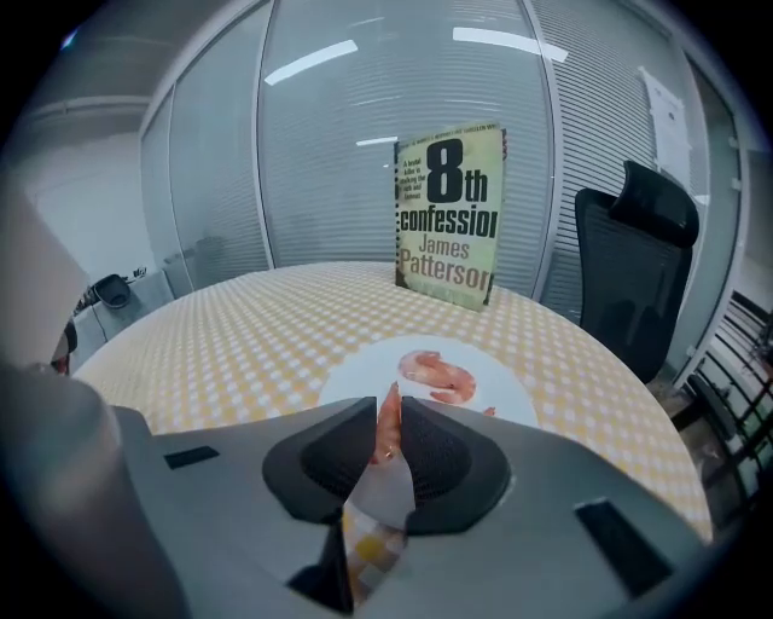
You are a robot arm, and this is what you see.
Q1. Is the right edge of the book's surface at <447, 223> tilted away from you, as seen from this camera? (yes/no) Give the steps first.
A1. Normal (right, down, forward): [-0.71, 0.33, -0.62]
Result: no

